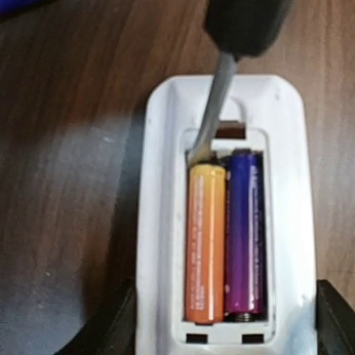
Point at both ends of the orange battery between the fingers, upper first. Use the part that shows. x=207, y=164 and x=204, y=323
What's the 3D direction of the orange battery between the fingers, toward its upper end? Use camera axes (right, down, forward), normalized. x=0.05, y=-0.97, z=0.23
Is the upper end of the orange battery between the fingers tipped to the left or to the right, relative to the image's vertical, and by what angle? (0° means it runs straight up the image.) 1° to the right
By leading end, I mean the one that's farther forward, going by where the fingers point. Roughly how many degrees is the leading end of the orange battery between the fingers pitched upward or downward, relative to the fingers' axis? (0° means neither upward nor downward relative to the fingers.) 42° upward
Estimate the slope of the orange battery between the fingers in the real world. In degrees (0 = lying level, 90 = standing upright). 12°
